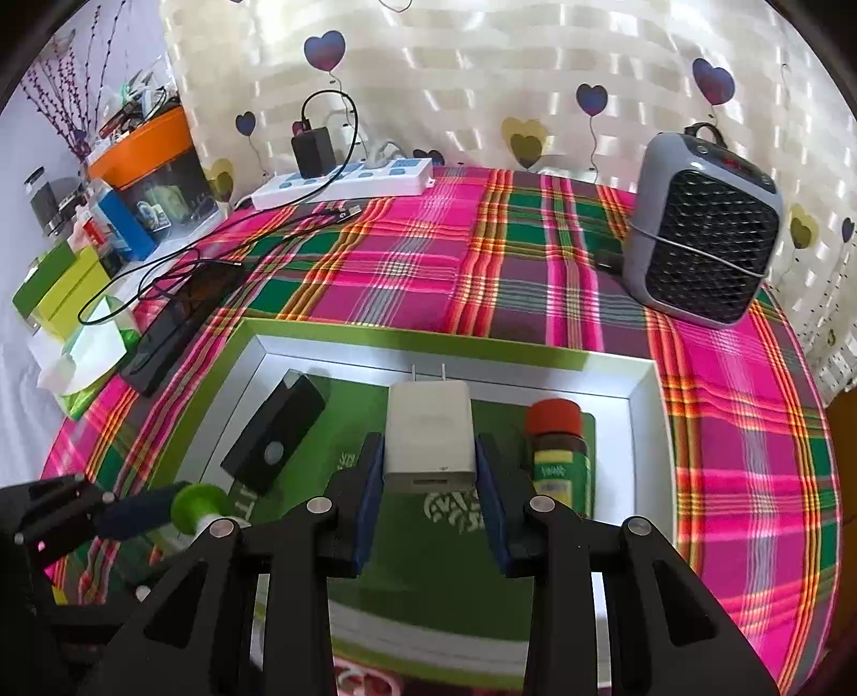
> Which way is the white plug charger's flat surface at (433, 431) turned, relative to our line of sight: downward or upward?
Up
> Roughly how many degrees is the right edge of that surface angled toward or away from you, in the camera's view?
2 degrees toward
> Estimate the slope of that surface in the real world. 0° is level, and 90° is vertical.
3 degrees
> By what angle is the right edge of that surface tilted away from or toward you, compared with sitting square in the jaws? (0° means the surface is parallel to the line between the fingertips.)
3 degrees toward
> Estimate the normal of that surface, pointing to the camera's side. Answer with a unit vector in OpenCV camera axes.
[-0.05, -0.65, -0.75]
